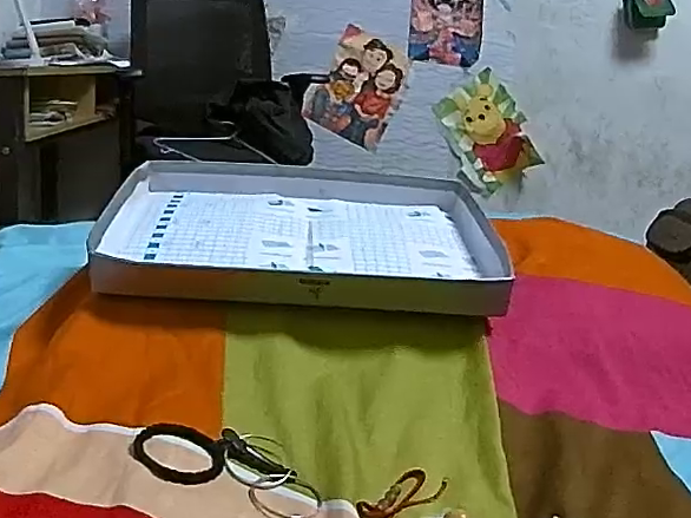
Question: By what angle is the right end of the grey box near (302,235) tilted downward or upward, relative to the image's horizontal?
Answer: Down by 5 degrees.

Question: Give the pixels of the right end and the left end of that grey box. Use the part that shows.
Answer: (515,255) and (89,221)

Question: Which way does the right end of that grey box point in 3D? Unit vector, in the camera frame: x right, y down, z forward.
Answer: x=1.00, y=0.08, z=0.04

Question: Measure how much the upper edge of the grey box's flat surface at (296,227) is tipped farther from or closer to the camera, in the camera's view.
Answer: Farther by 65 degrees.

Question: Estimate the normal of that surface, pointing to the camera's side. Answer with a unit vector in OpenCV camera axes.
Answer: x=0.11, y=-0.88, z=-0.46

